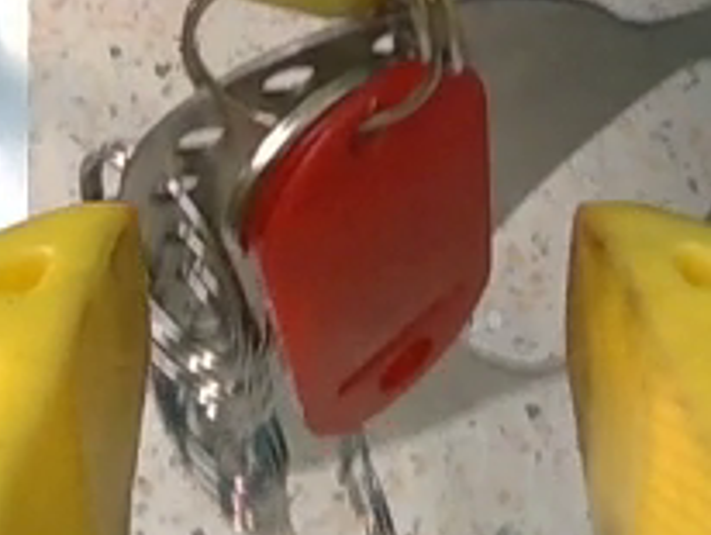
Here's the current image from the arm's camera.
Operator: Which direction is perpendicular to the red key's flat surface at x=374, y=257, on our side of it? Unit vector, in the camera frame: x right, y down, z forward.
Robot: (0.50, 0.72, -0.48)
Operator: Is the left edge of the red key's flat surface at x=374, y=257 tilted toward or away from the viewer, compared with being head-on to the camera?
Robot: Toward
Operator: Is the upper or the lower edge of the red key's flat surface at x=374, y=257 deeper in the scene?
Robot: Lower
